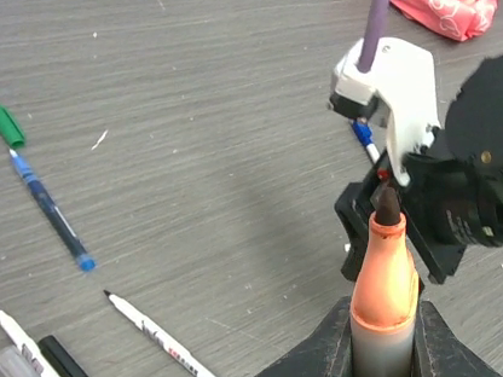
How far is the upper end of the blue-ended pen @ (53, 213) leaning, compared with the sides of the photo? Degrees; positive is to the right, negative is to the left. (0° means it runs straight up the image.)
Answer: -33
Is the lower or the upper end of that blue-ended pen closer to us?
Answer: lower
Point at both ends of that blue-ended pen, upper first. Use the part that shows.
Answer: (11, 150) and (90, 270)
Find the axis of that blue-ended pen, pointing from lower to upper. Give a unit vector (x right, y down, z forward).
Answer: x=-0.53, y=-0.76, z=0.38
